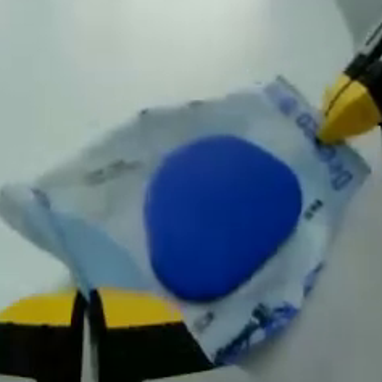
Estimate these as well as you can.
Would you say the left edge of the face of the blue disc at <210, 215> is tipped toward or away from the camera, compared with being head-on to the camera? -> toward
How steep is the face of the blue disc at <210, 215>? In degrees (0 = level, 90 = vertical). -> 14°
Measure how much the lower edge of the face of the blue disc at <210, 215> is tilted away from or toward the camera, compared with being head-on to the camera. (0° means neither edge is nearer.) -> toward by 27°
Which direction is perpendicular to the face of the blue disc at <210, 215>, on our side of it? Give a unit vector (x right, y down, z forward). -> [0.43, -0.46, -0.78]
